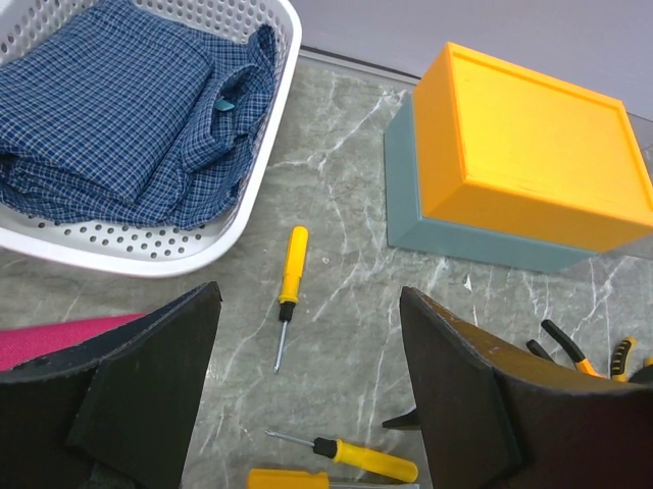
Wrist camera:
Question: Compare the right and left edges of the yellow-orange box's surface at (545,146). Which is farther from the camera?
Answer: right

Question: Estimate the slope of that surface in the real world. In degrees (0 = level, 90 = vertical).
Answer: 1 degree

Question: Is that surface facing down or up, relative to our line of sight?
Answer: up

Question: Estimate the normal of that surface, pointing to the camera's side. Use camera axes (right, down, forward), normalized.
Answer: (0.32, -0.39, -0.87)

